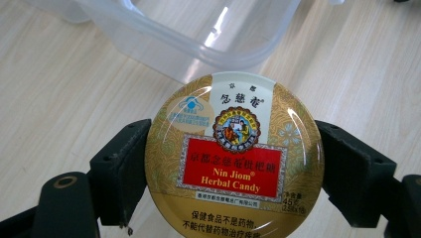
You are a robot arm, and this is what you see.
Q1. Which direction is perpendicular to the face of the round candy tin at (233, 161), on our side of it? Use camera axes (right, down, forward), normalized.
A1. x=-0.04, y=-0.06, z=-1.00

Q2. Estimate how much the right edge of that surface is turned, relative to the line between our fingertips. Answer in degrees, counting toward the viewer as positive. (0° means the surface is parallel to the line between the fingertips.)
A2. 2

